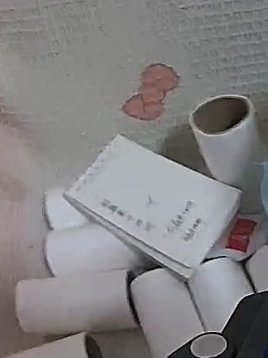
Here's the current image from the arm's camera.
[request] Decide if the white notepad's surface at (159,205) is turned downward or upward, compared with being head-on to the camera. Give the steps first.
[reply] Normal (right, down, forward): [-0.27, -0.60, -0.75]
Result: Up.
